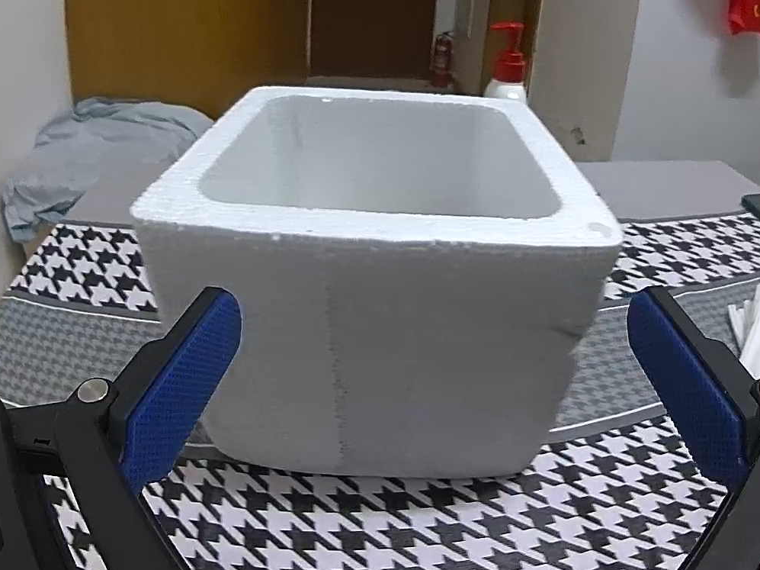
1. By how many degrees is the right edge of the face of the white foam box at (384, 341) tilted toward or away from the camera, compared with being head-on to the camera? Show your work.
Normal (right, down, forward): [-0.03, 0.63, -0.78]
Result: toward the camera by 2 degrees
